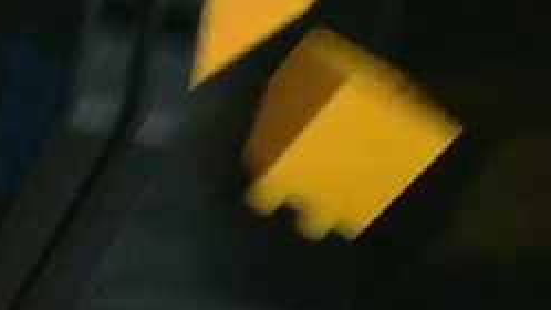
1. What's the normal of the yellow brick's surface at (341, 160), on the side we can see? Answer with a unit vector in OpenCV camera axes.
x=0.20, y=0.43, z=-0.88
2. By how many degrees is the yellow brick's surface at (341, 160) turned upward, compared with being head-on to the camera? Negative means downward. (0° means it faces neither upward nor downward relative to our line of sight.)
-27
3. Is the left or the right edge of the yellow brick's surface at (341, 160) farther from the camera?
Right
